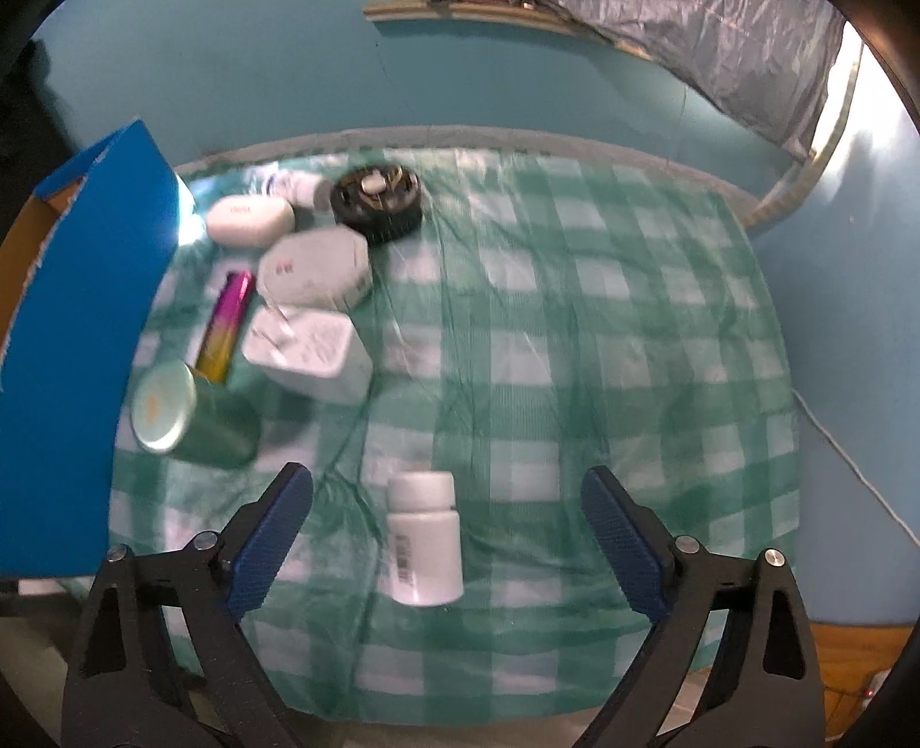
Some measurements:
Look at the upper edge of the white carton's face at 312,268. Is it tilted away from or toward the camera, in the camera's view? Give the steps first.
Normal (right, down, forward): [0.06, -0.32, -0.94]
Result: Away
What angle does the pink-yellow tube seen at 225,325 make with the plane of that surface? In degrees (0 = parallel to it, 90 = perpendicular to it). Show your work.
Ends: upper 245,269; lower 208,381
Axis, lower to upper (right, down, forward): [0.10, -0.95, 0.30]
Other normal: [0.06, -0.32, -0.94]
Result: 2 deg
